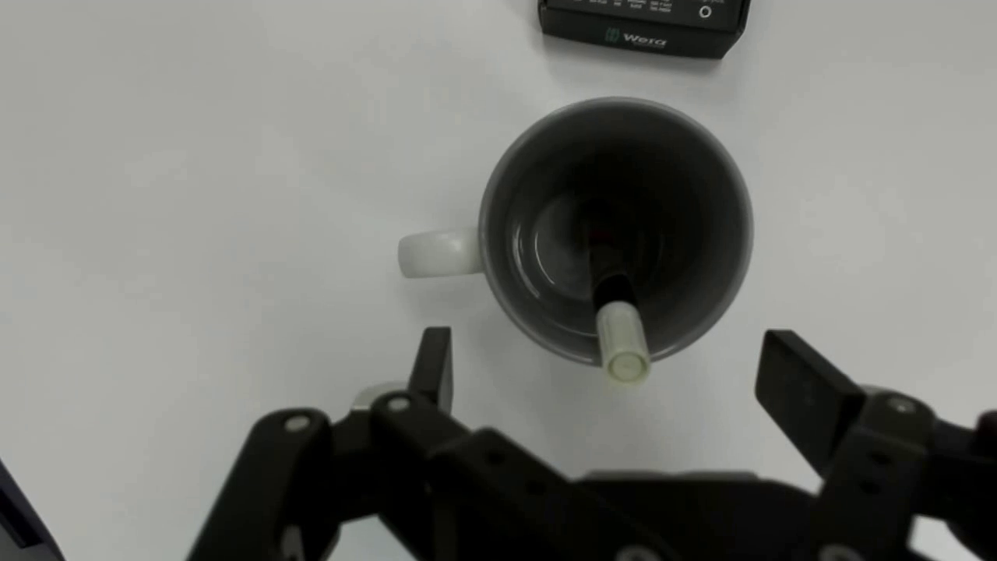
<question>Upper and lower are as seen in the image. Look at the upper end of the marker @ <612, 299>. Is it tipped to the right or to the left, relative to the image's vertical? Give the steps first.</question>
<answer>Ends: upper <596, 217>; lower <629, 384>
Result: to the left</answer>
